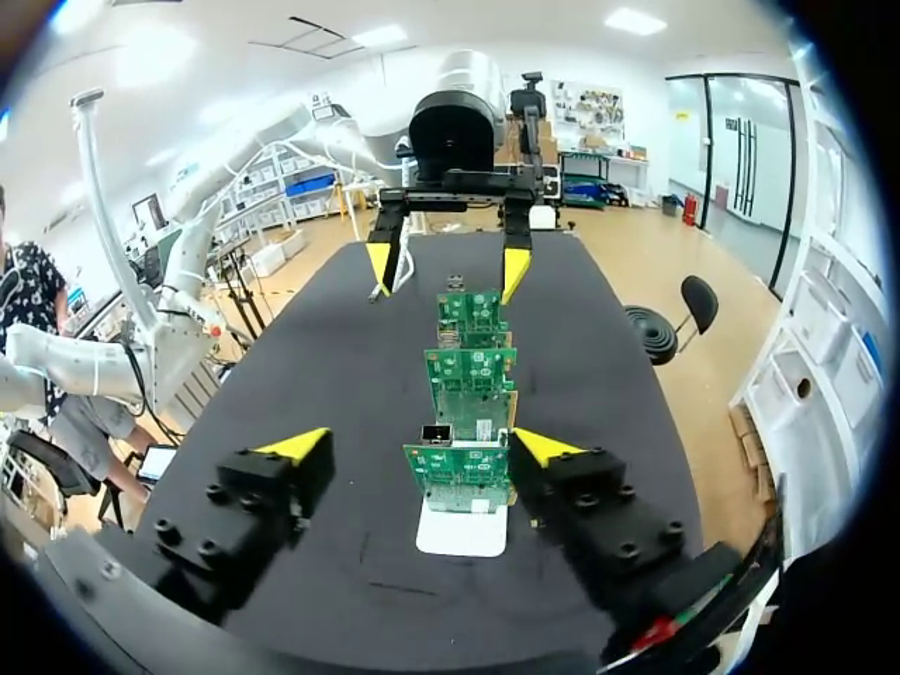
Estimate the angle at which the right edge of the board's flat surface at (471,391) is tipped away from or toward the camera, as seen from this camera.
6 deg toward
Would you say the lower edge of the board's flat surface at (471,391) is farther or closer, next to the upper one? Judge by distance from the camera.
Farther
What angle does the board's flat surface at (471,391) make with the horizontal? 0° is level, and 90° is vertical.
90 deg
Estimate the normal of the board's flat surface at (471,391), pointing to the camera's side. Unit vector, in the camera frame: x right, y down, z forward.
(-0.11, 0.64, -0.76)
